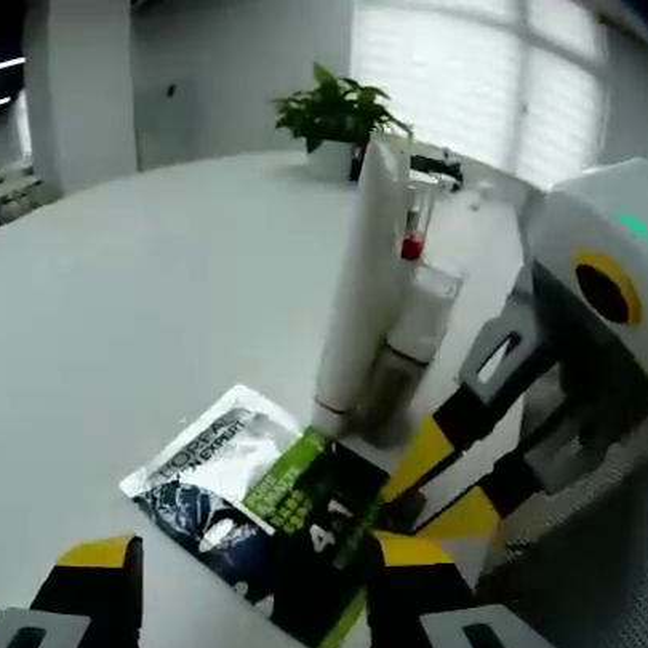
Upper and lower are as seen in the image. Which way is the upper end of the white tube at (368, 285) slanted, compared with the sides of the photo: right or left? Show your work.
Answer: Ends: upper (395, 136); lower (325, 434)
Result: Right
